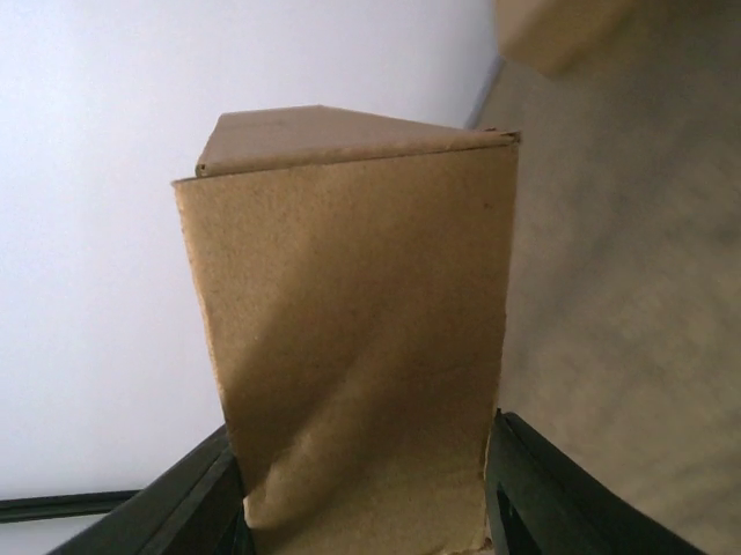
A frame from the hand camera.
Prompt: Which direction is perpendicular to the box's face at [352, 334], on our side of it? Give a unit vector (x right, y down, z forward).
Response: x=0.20, y=0.32, z=-0.93

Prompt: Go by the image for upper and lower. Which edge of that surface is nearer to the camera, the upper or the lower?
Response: Upper.

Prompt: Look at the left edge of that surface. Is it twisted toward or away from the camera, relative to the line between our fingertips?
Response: Toward.

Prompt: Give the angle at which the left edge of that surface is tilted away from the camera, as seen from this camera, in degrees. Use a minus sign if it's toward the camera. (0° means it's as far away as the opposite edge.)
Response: -10

